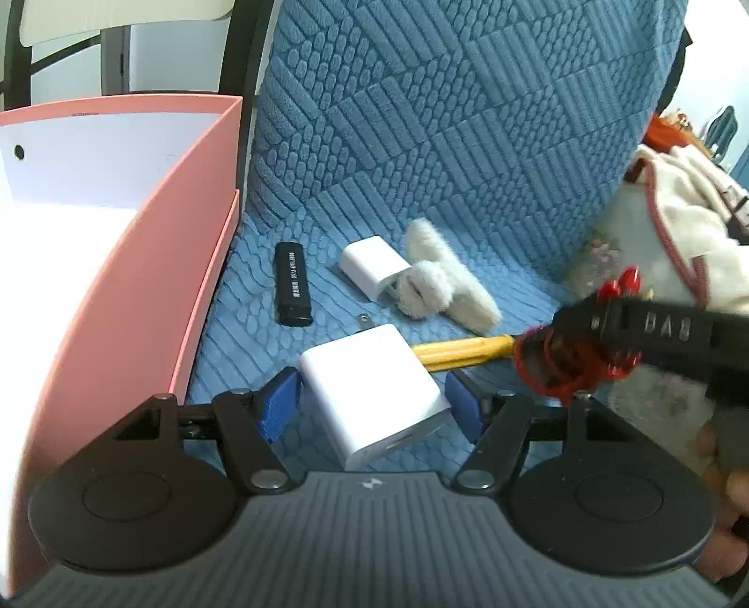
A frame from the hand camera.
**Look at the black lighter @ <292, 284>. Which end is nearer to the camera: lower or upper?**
lower

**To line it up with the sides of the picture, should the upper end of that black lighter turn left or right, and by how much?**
turn it right by 3°

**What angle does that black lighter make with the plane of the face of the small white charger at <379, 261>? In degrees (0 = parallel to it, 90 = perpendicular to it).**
1°

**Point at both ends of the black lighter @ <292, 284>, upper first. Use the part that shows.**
<290, 240> and <294, 327>

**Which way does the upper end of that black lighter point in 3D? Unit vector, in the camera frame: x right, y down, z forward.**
(-0.19, -0.77, 0.61)

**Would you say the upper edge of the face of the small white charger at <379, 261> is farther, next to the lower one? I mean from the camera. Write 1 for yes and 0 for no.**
1

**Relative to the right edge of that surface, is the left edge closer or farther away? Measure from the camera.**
closer

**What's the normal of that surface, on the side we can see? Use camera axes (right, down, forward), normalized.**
(0.22, -0.62, -0.75)

